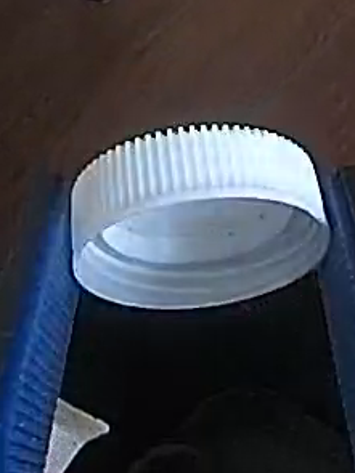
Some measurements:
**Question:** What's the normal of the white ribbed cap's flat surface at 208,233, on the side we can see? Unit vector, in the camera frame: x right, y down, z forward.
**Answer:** (-0.03, 0.65, -0.76)

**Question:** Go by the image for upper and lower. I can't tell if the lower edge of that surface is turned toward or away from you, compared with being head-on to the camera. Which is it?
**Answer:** away from me

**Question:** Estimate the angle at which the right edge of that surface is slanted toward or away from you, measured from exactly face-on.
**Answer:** toward me by 1 degree

